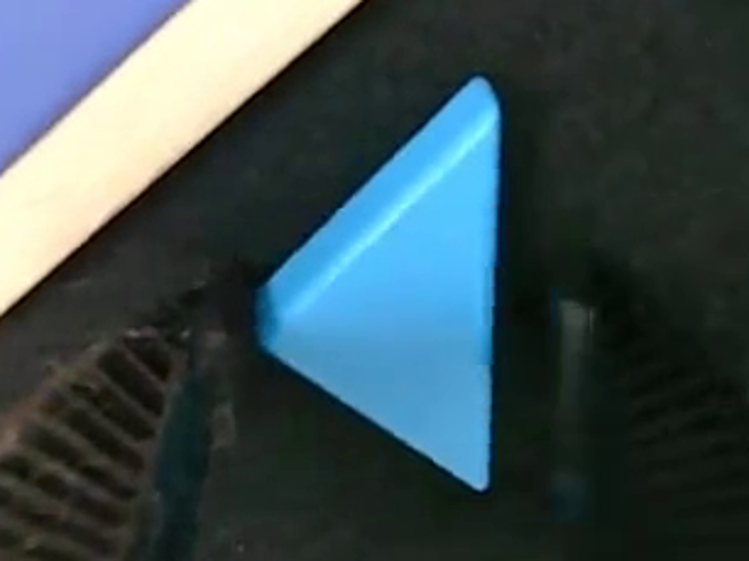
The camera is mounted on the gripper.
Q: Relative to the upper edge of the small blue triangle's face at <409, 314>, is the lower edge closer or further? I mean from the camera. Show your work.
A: Normal (right, down, forward): (-0.06, 0.50, -0.87)
Result: Further
